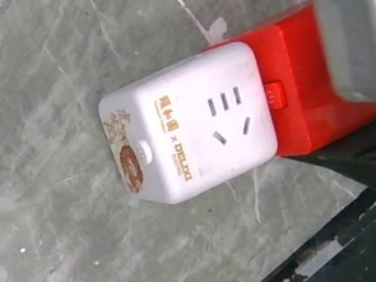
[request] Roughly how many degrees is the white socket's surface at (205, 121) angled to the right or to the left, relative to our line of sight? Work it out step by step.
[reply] Normal (right, down, forward): [0.43, -0.05, -0.90]
Result: right by 27 degrees
